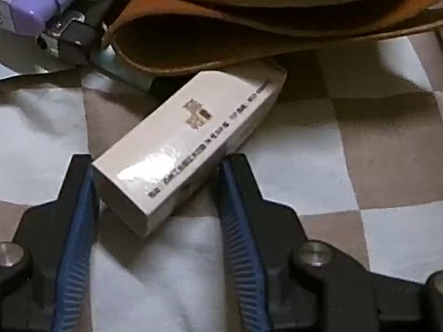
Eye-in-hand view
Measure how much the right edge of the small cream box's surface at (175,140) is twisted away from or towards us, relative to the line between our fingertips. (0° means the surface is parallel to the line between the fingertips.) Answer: 3° away
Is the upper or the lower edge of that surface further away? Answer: Upper
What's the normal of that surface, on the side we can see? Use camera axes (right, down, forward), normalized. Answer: [0.19, -0.42, -0.89]
